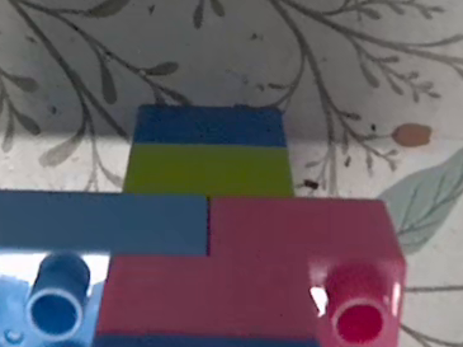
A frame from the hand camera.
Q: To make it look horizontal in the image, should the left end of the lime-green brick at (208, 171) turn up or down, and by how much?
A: turn it 1° down
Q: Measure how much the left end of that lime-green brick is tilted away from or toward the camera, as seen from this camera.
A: 2° away
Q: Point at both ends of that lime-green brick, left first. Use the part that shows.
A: (124, 169) and (292, 172)
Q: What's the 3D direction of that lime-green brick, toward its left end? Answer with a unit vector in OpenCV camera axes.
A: x=-1.00, y=-0.02, z=0.01
